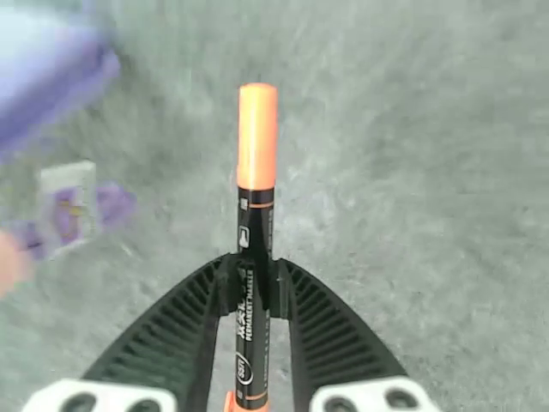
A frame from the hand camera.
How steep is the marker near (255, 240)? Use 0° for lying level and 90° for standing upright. 3°
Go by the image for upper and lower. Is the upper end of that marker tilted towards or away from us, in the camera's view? towards us
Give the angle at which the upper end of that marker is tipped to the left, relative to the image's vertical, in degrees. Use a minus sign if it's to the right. -2
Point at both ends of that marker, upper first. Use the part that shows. (261, 83) and (249, 411)
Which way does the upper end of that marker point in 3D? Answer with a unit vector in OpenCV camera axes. x=0.04, y=-0.97, z=-0.22
